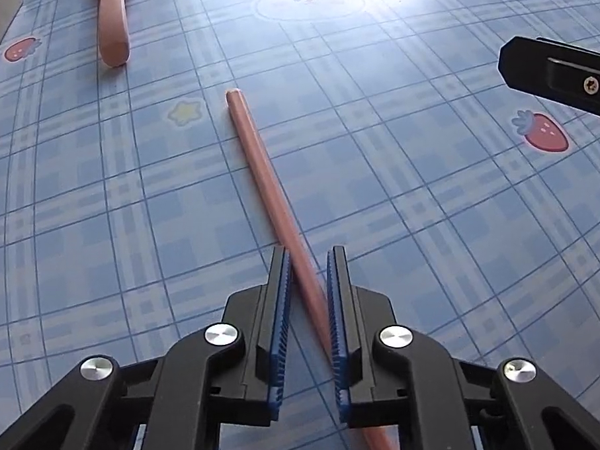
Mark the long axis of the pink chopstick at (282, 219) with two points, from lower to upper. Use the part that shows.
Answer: (336, 347) and (231, 89)
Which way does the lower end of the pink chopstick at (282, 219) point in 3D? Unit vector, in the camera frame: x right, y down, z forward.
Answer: [0.36, 0.84, -0.40]
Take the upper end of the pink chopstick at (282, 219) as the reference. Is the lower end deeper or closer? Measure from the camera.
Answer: Closer.
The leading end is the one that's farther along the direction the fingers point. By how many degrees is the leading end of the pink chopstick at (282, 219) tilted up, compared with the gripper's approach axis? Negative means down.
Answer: 39
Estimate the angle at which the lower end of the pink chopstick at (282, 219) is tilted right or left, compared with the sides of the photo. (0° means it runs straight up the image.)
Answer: Right by 22°.
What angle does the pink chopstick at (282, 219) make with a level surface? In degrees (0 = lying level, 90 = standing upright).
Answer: 2°.
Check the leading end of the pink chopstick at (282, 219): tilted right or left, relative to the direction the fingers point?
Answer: Left.
